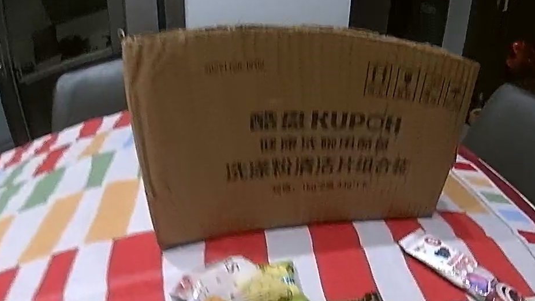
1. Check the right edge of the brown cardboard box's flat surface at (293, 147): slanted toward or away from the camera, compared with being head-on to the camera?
Away
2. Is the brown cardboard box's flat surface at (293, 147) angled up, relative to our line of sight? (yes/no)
No
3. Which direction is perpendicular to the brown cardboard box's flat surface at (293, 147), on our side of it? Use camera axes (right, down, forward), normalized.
x=0.24, y=0.40, z=-0.89
